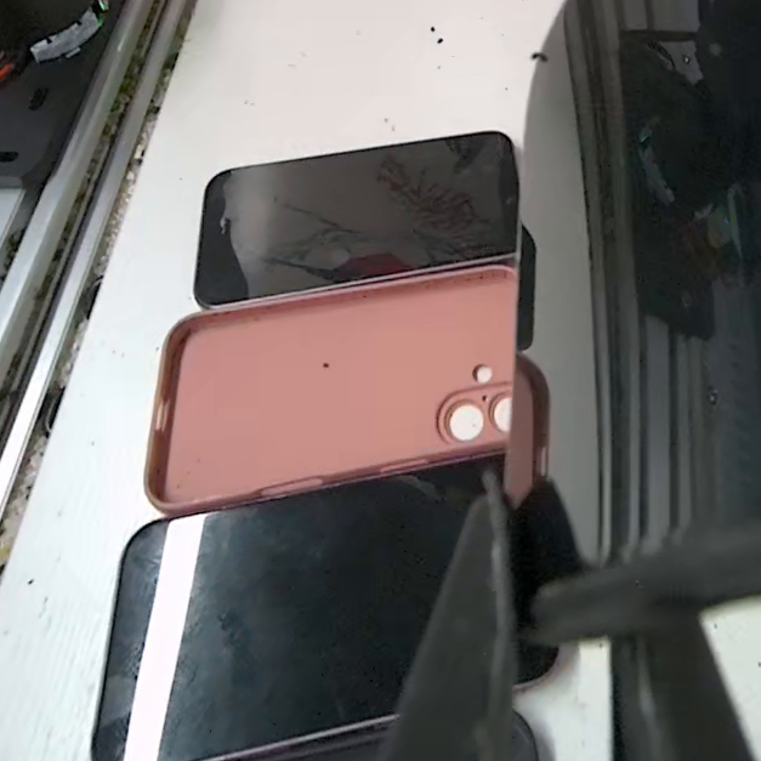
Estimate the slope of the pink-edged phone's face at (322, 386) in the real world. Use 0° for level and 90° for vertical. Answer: 1°.
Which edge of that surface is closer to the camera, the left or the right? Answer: Right.
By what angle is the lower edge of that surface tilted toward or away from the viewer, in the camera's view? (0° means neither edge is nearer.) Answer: Toward by 25°.
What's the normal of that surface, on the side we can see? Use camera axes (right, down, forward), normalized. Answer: [-0.15, -0.42, -0.89]
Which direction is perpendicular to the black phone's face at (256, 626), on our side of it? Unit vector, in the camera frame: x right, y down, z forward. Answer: [-0.16, -0.41, -0.90]
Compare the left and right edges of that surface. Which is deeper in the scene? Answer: Left.
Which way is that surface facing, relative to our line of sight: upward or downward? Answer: Up.
